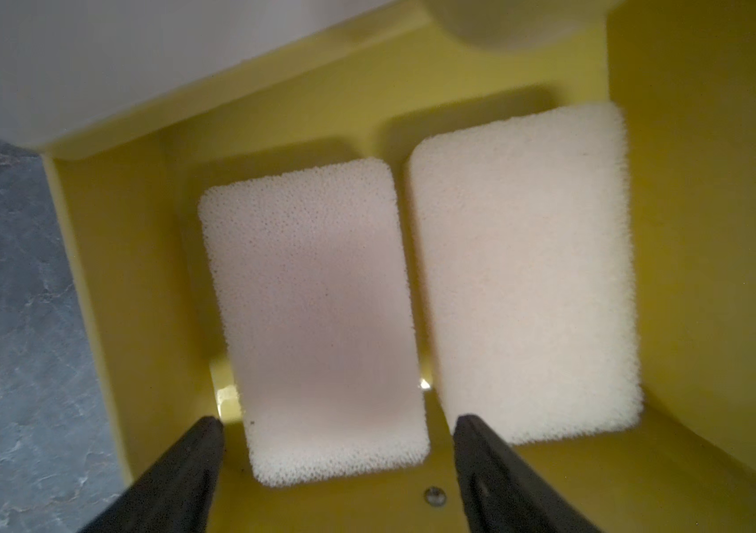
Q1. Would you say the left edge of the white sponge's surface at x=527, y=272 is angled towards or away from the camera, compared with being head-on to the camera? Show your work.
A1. Normal (right, down, forward): [0.09, 0.13, -0.99]
Result: Towards the camera.

